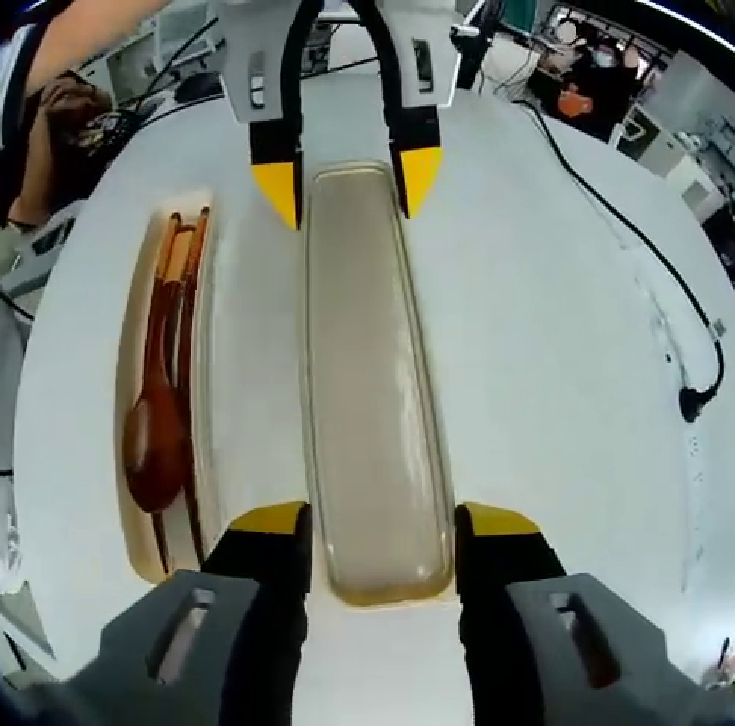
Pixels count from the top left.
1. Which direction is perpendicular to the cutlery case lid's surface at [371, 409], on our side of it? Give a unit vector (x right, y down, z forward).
[-0.03, -0.34, -0.94]
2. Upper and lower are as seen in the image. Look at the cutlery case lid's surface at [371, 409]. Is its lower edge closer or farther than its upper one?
Closer.
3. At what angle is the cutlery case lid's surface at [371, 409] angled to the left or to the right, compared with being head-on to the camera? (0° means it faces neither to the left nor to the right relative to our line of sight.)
Left by 1 degree.
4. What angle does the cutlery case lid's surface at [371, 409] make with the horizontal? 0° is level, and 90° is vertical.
8 degrees.
